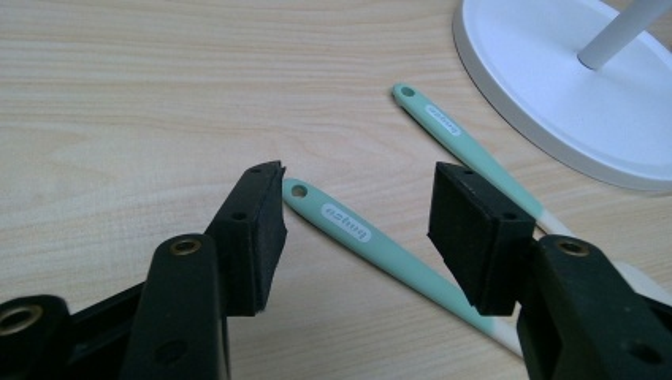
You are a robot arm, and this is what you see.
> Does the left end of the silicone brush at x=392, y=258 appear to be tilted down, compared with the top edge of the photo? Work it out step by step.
Ends: left x=283, y=183; right x=524, y=349
Result: no
